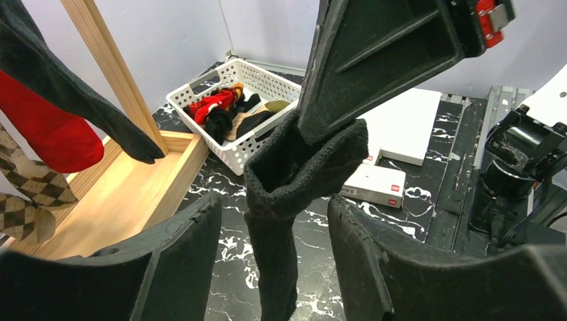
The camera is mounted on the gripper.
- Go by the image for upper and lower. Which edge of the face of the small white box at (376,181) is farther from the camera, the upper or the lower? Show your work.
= Normal (right, down, forward): (-0.14, -0.65, -0.74)
Result: the upper edge
